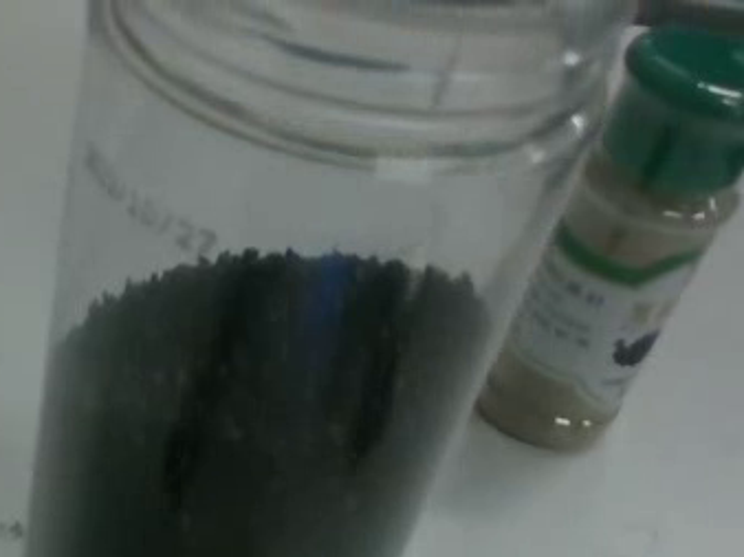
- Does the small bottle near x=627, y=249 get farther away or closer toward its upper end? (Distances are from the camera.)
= Closer
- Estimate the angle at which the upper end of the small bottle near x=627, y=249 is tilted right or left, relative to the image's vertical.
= Right by 24 degrees
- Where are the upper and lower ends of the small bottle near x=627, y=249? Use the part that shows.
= x=722, y=34 and x=539, y=445
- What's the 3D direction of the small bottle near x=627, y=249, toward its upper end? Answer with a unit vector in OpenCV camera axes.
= [0.22, -0.82, -0.52]
